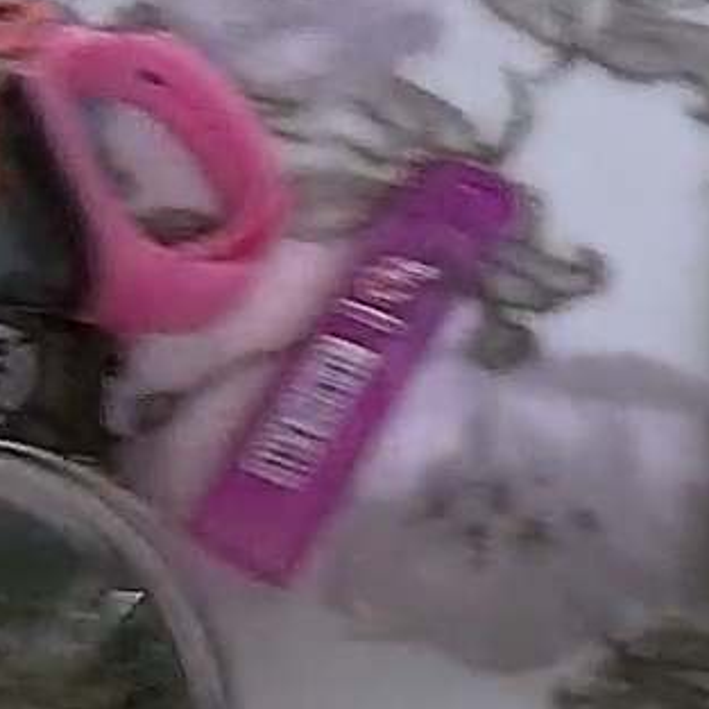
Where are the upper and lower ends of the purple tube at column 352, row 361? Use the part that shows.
column 479, row 160 and column 230, row 565
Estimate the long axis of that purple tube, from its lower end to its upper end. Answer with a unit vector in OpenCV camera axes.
[0.47, -0.76, 0.44]
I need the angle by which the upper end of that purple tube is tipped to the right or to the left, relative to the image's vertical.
32 deg right.
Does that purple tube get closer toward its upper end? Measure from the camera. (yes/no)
No.
